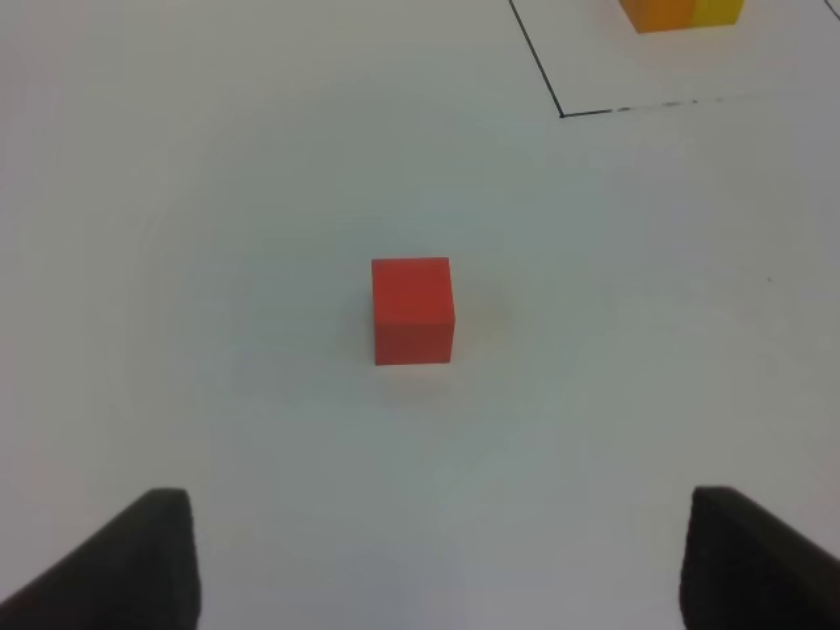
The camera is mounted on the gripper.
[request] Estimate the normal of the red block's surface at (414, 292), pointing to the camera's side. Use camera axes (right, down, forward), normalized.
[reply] [0.01, -0.53, -0.84]
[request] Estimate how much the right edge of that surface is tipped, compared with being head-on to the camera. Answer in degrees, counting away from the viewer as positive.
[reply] 0
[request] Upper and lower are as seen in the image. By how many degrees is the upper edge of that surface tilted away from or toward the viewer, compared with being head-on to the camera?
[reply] 34 deg away from the viewer
